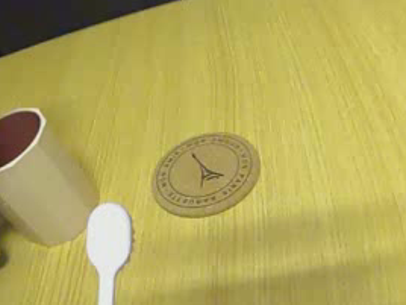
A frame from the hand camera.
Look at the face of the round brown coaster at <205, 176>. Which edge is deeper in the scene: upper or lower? the upper edge
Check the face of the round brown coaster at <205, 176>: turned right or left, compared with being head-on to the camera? left
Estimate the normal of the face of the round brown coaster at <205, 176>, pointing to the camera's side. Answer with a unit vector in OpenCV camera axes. (-0.30, -0.69, -0.66)
